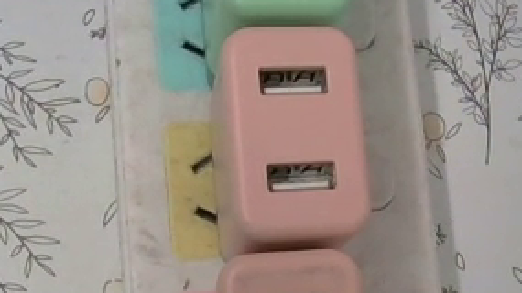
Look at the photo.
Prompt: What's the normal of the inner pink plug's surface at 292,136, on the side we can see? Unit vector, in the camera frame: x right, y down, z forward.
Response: [0.09, -0.27, -0.96]

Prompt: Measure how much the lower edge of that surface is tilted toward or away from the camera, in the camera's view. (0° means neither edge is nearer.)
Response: 17 degrees toward

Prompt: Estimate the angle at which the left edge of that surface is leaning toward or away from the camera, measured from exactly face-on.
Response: 8 degrees toward

